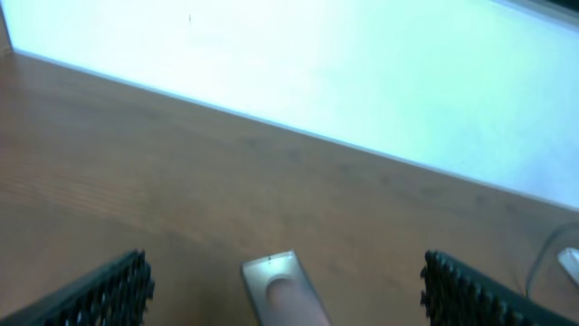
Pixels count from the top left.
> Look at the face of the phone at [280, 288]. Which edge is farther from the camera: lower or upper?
Upper.
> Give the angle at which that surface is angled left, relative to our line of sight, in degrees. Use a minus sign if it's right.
-16
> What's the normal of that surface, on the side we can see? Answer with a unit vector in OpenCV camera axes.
[0.26, -0.76, -0.59]
